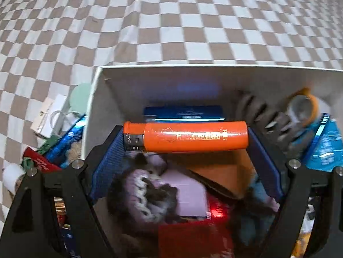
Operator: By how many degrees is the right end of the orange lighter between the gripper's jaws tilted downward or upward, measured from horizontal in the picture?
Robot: 2 degrees upward.
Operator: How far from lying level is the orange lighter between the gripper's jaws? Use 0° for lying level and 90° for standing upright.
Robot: 6 degrees.
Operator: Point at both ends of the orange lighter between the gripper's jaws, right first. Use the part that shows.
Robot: (248, 134) and (122, 137)
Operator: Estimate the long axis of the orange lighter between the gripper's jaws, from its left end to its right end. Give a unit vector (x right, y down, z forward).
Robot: (1.00, -0.02, -0.07)
